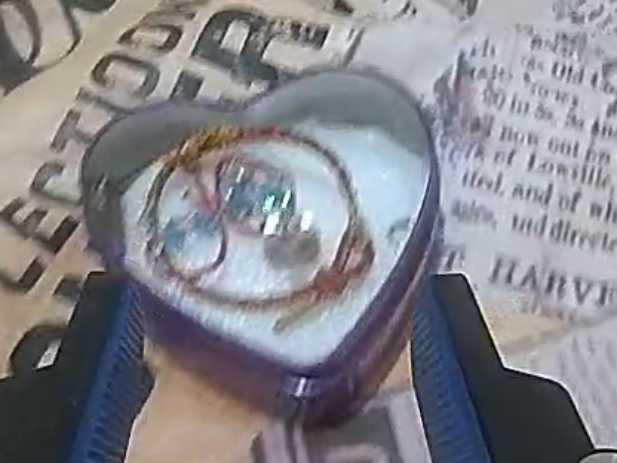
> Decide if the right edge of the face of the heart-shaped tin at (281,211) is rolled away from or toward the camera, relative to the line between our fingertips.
toward
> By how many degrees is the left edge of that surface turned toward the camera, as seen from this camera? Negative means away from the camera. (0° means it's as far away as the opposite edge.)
-8
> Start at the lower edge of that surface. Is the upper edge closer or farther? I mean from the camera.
farther
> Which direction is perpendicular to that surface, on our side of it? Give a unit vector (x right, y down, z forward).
x=-0.10, y=-0.42, z=-0.90
